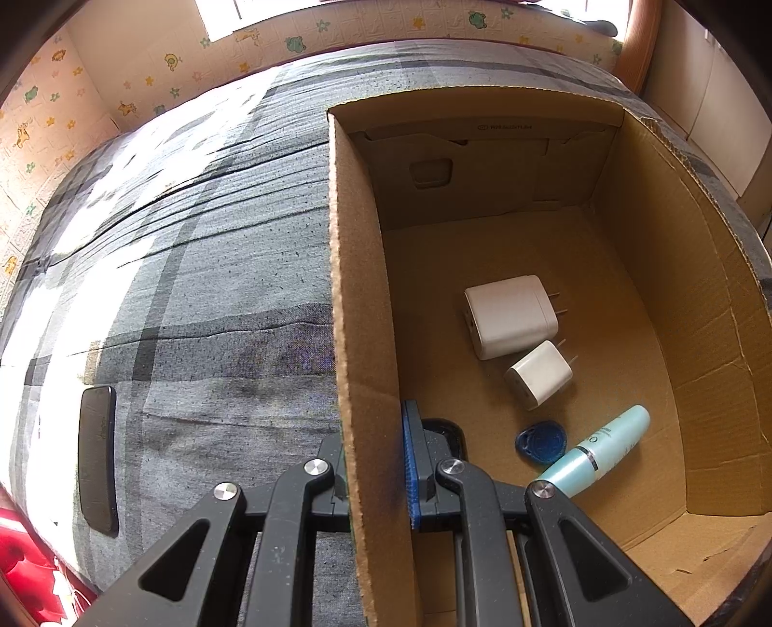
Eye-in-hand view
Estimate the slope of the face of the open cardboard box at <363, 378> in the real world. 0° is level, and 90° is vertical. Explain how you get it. Normal (right, down, forward): x=0.92, y=-0.27, z=-0.30
Up: x=-0.11, y=-0.48, z=-0.87
Result: 73 degrees
